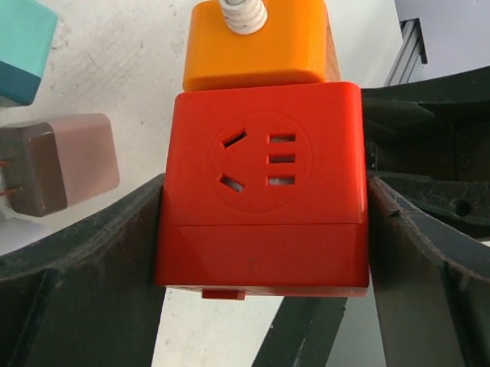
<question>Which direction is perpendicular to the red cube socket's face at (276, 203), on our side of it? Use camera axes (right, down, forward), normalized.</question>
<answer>x=-0.19, y=-0.23, z=-0.95</answer>
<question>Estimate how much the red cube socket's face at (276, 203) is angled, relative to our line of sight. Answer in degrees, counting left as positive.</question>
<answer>7</answer>
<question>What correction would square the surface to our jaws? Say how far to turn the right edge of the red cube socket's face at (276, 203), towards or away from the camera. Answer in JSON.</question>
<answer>{"turn": "away", "degrees": 6}</answer>
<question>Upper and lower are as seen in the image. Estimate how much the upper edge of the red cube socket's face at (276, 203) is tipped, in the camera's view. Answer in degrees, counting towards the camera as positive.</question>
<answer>-11</answer>
